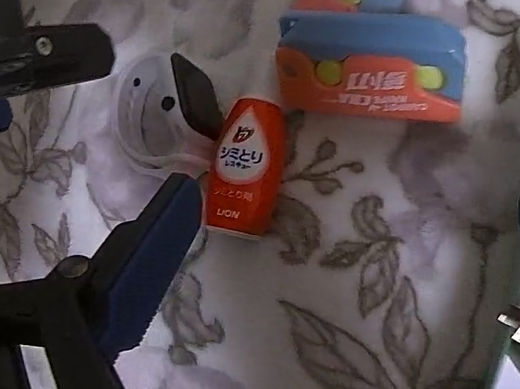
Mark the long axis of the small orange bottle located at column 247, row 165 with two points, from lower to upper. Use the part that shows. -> column 235, row 234 and column 260, row 96
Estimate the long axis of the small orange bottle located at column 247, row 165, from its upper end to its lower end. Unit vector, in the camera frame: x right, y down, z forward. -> [-0.17, 0.98, -0.13]
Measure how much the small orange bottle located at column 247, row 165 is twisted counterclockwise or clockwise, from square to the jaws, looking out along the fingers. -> 8° clockwise
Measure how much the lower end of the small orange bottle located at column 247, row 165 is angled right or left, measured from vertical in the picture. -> 10° left
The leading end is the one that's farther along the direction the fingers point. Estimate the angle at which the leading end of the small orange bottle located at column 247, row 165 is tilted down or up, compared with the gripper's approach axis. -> 48° up
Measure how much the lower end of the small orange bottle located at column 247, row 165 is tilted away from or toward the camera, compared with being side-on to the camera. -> 11° toward
